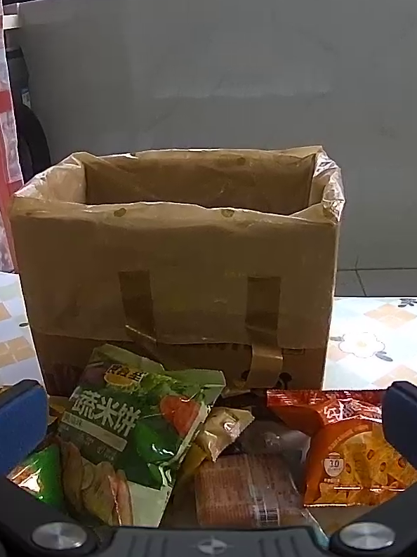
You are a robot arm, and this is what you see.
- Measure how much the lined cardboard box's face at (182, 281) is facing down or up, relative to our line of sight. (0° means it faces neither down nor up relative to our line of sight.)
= Down by 29°.
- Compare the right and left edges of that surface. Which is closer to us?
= Right.
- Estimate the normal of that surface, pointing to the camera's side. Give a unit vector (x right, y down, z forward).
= (-0.16, 0.47, -0.87)
